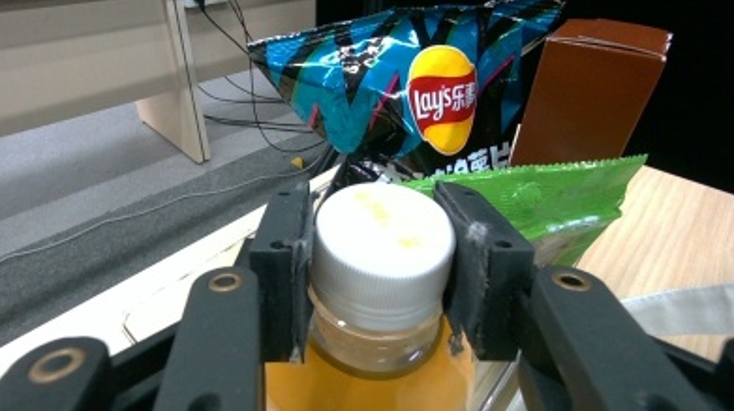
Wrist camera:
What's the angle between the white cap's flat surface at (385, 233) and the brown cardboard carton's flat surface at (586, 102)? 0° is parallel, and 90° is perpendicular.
87°
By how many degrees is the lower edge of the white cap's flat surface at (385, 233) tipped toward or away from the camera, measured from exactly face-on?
toward by 50°
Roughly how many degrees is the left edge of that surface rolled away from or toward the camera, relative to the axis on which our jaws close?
toward by 4°
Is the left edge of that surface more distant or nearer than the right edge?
nearer
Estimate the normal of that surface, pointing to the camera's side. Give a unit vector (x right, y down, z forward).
(0.11, -0.80, -0.59)
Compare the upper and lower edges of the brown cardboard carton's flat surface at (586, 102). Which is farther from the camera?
lower
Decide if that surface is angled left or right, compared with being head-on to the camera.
left
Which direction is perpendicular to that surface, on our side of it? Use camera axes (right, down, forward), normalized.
(-0.54, 0.49, -0.68)
